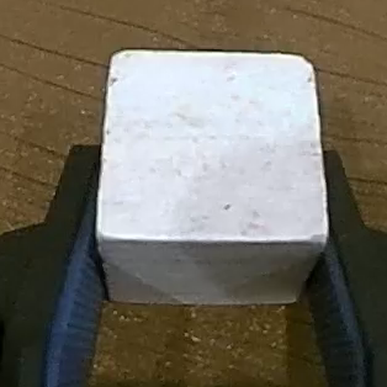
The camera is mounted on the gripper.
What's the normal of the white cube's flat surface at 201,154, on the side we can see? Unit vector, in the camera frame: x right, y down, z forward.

(0.01, -0.38, -0.93)

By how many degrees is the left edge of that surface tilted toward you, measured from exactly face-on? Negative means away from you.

1

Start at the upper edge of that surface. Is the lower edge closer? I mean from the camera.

Yes.

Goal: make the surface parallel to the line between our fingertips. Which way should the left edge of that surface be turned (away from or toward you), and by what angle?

Turn it away from me by 1 deg.

